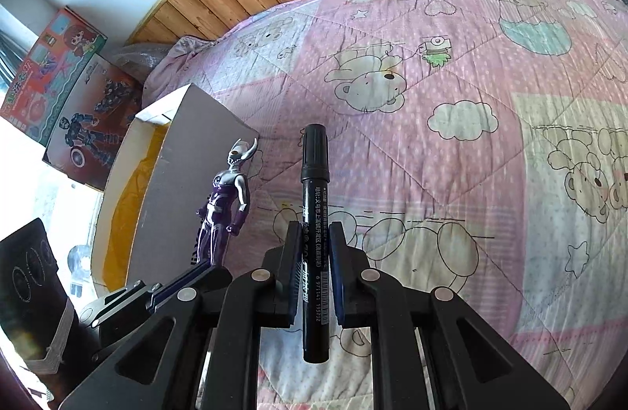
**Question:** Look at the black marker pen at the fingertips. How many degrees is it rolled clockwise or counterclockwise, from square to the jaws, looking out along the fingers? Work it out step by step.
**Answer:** Ends: upper [315, 124]; lower [316, 363]
Axis, lower to upper (right, down, forward): (0.00, -0.98, 0.20)
Fingers: (0.00, -0.41, 0.91)
Result: 0°

